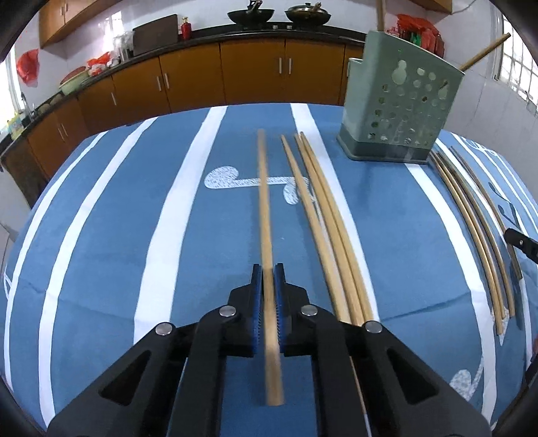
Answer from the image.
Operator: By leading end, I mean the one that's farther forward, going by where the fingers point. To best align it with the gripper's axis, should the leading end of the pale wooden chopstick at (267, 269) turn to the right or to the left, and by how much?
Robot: Turn it 3 degrees right
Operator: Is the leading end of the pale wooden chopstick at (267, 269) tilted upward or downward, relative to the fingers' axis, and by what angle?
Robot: 34 degrees up
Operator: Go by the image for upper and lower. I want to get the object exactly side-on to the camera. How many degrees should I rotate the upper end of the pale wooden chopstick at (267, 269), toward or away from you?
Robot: Turn it 44 degrees toward me
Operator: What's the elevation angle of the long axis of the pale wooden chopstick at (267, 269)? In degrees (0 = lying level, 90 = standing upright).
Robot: 2 degrees
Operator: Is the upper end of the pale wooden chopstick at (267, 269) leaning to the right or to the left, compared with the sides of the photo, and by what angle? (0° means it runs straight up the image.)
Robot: 3 degrees left
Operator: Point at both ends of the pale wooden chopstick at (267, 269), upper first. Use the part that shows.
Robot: (261, 129) and (275, 406)
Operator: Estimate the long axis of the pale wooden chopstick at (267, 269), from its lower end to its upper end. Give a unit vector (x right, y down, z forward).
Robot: x=-0.05, y=-0.76, z=0.65
